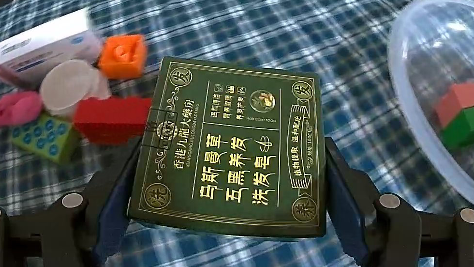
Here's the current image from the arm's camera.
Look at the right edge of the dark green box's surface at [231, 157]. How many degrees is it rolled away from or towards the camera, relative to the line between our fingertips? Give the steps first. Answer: Normal (right, down, forward): [0.09, -0.36, -0.93]
Line between the fingertips: [1.00, 0.00, 0.04]
Result: 3 deg away
